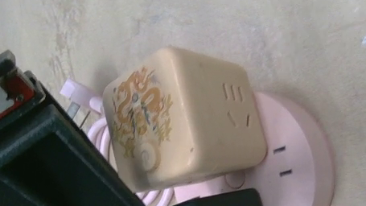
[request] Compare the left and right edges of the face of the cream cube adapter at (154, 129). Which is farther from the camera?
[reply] The left edge
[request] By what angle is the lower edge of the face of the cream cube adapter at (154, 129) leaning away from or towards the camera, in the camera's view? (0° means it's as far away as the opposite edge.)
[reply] Towards the camera by 2 degrees
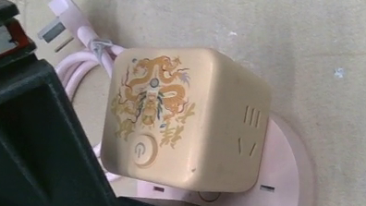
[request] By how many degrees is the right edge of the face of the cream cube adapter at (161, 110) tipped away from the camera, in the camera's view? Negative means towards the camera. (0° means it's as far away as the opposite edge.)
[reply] -37
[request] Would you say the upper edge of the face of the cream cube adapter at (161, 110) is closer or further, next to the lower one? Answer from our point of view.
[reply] Further
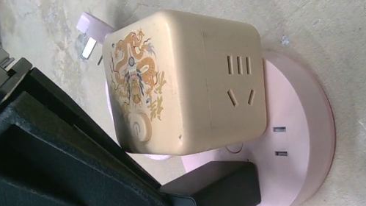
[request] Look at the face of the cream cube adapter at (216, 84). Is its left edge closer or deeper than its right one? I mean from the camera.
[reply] Closer
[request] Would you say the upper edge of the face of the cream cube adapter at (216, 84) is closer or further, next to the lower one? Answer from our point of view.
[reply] Further
